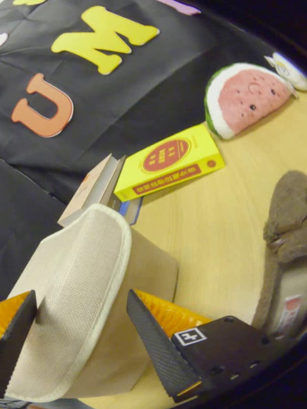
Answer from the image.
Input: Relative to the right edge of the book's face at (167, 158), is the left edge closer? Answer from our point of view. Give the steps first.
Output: Normal (right, down, forward): [-0.51, -0.60, -0.61]
Result: no
